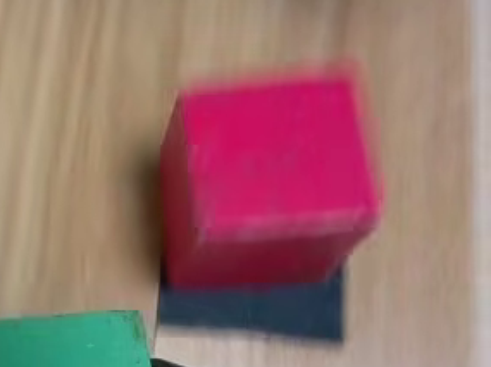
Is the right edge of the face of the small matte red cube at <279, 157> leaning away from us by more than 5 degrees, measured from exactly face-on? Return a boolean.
True
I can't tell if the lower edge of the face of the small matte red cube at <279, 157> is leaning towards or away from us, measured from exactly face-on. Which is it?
Towards
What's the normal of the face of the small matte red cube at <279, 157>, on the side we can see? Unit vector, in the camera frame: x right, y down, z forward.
x=0.21, y=-0.46, z=-0.86
